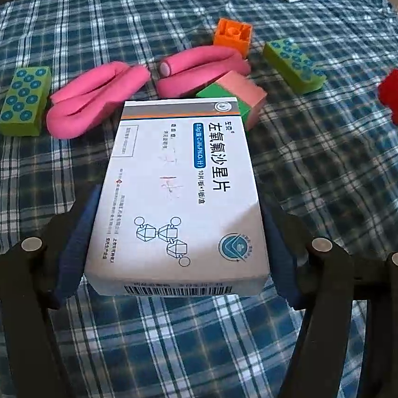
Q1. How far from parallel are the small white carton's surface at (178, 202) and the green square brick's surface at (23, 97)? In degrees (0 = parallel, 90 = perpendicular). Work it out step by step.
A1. Normal (right, down, forward): [0.01, -0.56, -0.83]
Other normal: [0.16, -0.41, -0.90]
Result: 13°.

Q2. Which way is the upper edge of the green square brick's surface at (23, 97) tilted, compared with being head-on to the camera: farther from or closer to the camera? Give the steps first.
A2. Normal (right, down, forward): [0.16, -0.41, -0.90]
Result: Farther.

